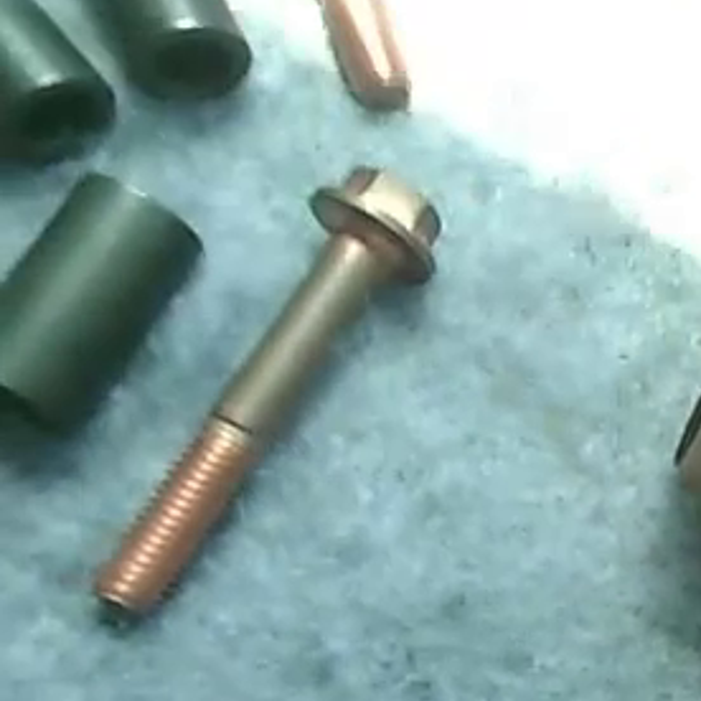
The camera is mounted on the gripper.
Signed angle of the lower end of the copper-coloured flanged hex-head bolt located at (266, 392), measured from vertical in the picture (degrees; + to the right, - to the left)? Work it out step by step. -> Ends: lower (112, 612); upper (410, 187)
Result: -35
